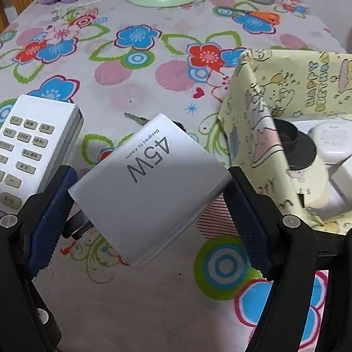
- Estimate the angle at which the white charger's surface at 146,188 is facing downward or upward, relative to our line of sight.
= up by 13 degrees
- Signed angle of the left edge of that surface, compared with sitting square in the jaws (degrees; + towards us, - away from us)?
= -5
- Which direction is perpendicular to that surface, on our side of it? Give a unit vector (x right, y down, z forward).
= (0.01, -0.27, -0.96)
